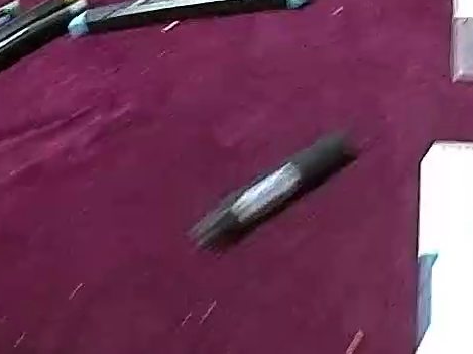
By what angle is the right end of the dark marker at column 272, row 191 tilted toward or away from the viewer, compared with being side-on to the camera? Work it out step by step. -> Ends: right column 349, row 141; left column 196, row 243
Axis, left to right (right, down, forward): x=0.81, y=-0.52, z=0.29
Result: away from the viewer by 19 degrees
